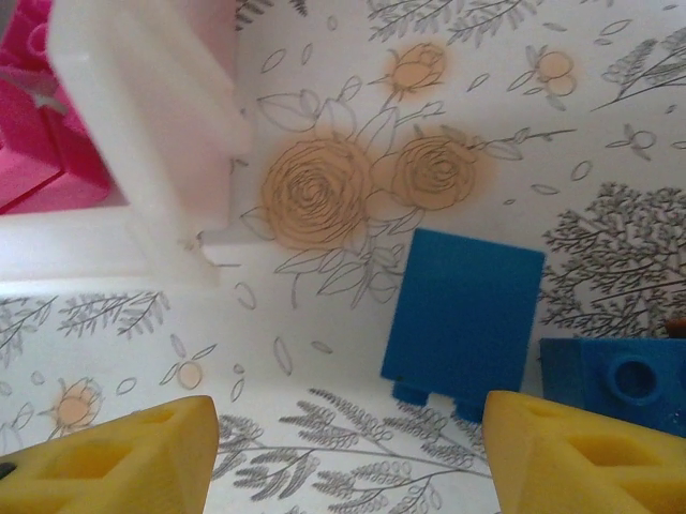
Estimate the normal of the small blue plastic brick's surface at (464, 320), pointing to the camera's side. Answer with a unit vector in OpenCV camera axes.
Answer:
(-0.23, -0.12, -0.97)
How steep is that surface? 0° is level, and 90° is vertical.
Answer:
4°
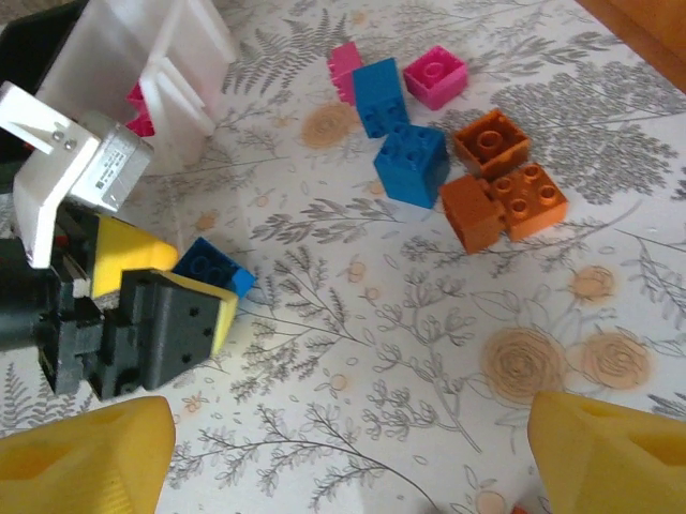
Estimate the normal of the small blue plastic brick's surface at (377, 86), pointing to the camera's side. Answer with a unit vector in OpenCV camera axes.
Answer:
(-0.33, -0.41, -0.85)
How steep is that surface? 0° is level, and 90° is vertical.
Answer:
1°
